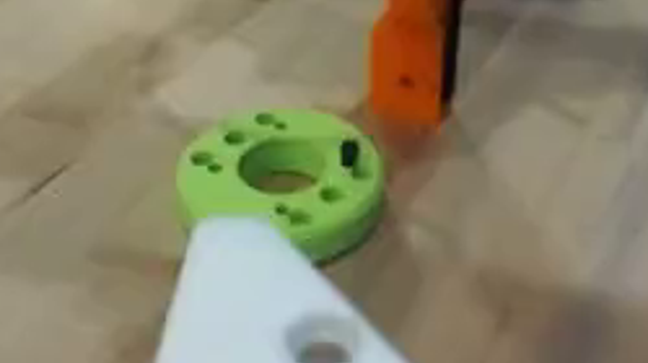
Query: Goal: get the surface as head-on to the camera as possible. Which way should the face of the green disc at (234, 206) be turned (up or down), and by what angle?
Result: Turn it down by 48 degrees
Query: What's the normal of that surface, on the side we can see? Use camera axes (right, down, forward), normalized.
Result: x=-0.01, y=-0.76, z=-0.66
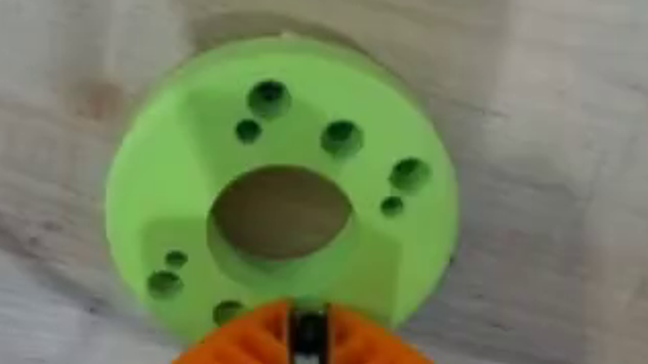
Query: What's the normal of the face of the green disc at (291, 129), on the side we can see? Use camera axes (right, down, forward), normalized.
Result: x=0.05, y=0.43, z=-0.90
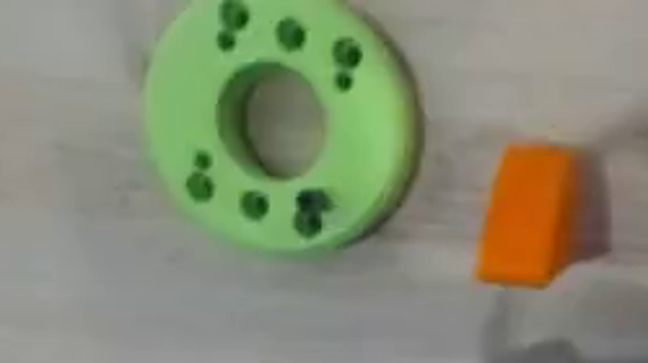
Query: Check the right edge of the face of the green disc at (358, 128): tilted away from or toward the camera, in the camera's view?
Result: Toward
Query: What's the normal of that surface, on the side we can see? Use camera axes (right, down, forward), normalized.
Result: x=-0.32, y=-0.02, z=-0.95
